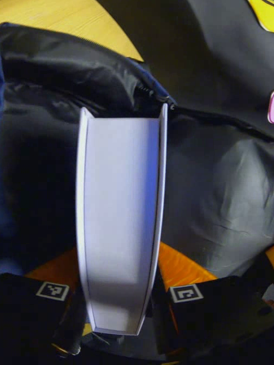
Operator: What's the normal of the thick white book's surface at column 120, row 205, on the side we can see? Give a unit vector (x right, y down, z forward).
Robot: (0.03, 0.02, -1.00)
